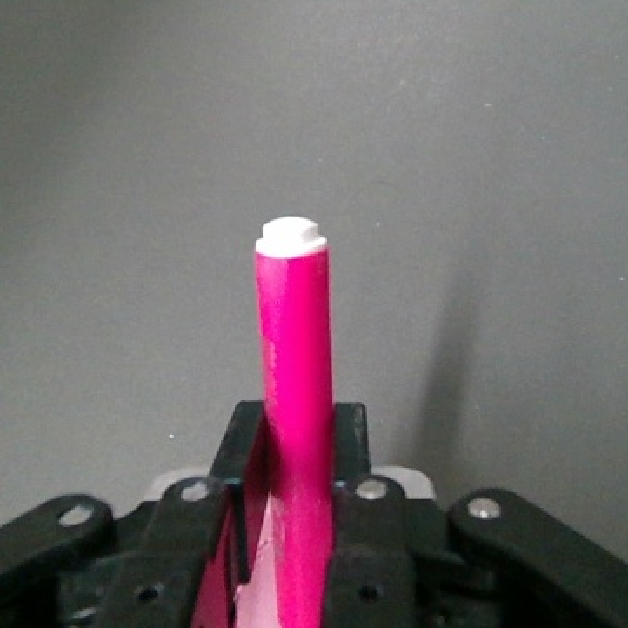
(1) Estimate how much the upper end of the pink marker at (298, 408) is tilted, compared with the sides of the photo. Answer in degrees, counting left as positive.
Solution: 2
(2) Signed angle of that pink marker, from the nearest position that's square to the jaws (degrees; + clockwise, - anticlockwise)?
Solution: 0
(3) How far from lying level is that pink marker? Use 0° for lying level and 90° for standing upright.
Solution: 33°
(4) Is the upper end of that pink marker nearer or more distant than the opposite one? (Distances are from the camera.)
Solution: nearer
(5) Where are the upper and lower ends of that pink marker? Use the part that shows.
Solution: (291, 218) and (306, 627)
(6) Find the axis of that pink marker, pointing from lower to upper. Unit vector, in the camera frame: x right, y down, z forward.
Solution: x=-0.03, y=-0.97, z=-0.25
